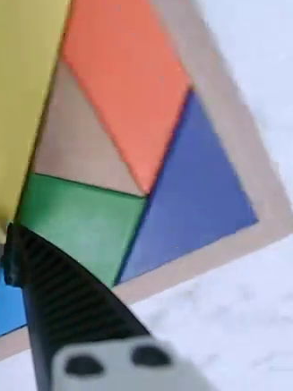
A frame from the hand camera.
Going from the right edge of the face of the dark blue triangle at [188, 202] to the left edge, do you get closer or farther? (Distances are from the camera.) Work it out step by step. Normal (right, down, forward): (0.25, 0.42, -0.88)
Result: Closer.
